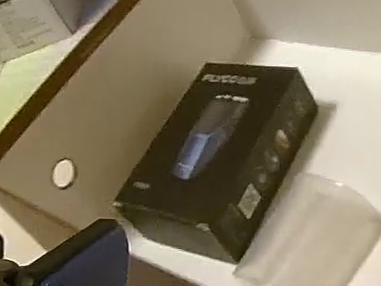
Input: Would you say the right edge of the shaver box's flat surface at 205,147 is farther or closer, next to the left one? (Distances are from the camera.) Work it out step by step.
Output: Normal (right, down, forward): [-0.42, -0.63, -0.65]
Result: Closer.
